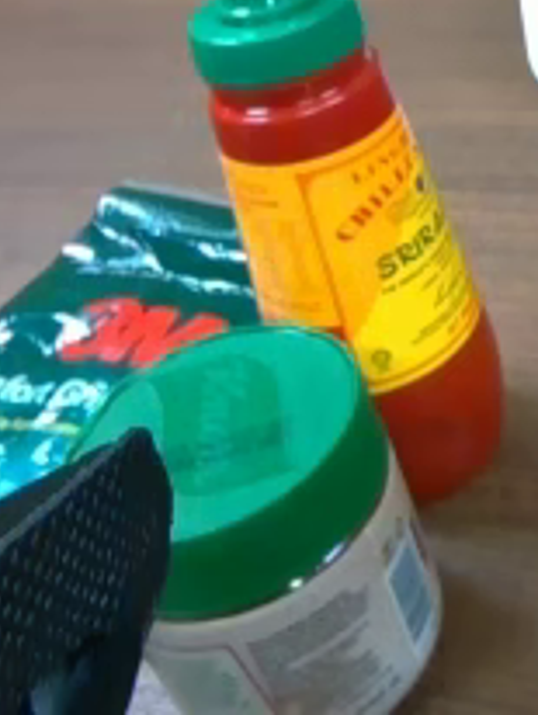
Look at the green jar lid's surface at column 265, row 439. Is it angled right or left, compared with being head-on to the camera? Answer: left
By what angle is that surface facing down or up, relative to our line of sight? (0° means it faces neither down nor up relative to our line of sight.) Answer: up by 45°
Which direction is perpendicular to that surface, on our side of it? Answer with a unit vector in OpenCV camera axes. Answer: x=-0.28, y=-0.72, z=-0.64
